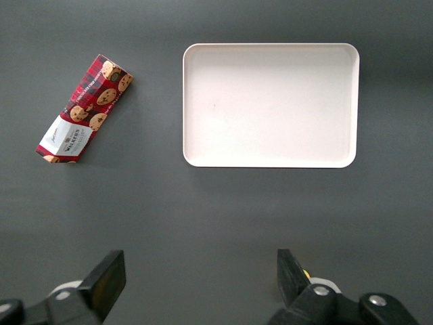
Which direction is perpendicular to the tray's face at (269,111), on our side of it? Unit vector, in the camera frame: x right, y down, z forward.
[-0.05, 0.02, -1.00]
